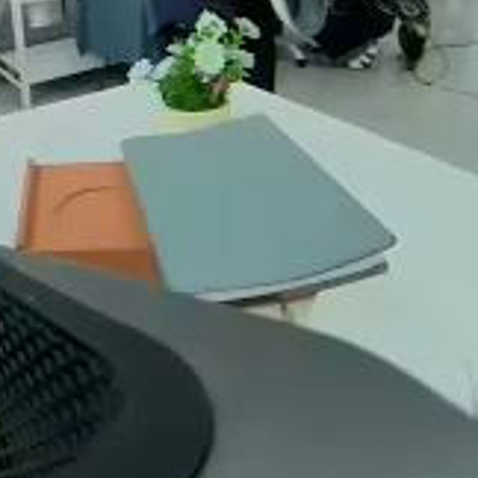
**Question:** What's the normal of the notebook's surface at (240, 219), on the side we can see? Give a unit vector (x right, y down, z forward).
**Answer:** (0.07, -0.78, -0.62)

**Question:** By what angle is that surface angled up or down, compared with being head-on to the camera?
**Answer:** up by 53 deg

